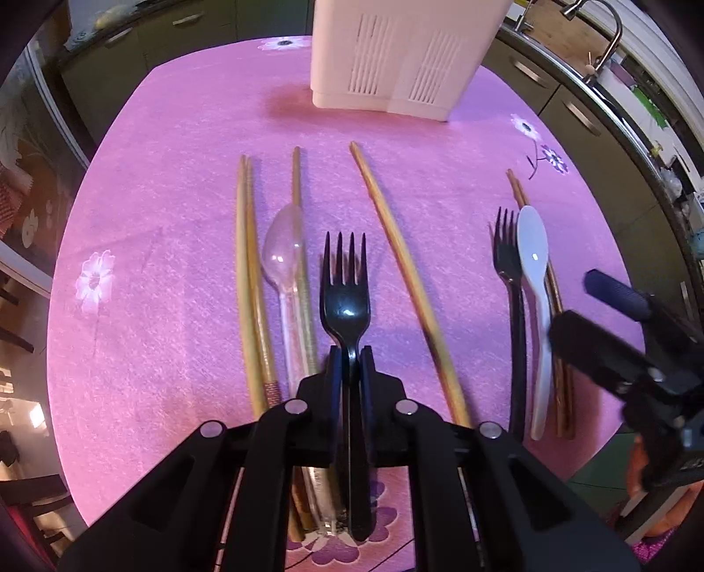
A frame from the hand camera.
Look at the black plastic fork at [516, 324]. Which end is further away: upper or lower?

The upper end

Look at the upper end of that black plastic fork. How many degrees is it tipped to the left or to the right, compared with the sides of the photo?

To the left by 4 deg

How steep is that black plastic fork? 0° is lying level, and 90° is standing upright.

2 deg

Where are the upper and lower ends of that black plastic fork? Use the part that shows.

[497, 208] and [515, 442]

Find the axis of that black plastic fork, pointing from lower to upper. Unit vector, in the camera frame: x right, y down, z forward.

(0.05, -0.95, 0.32)

